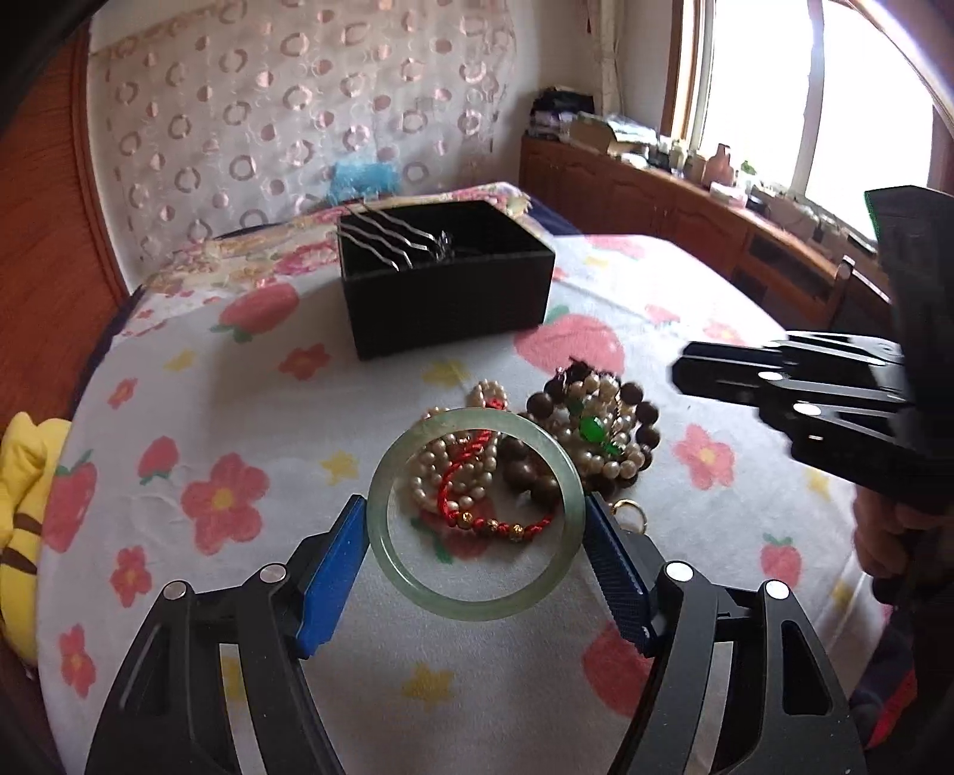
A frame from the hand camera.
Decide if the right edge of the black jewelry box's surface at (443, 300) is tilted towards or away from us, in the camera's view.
away from us
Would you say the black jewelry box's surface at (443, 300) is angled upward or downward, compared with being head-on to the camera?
downward
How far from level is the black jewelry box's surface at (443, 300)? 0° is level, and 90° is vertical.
90°
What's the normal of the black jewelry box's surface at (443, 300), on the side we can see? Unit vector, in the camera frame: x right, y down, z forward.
(0.34, 0.67, -0.65)
